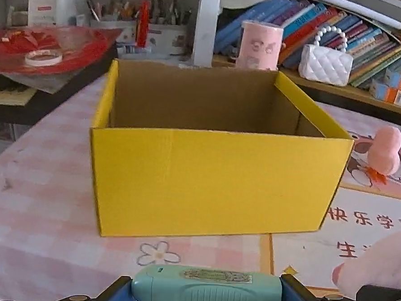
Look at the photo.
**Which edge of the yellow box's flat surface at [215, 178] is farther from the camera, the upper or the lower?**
lower

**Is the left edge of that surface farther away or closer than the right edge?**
closer

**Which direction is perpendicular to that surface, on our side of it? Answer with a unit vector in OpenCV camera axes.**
[0.15, 0.51, -0.85]

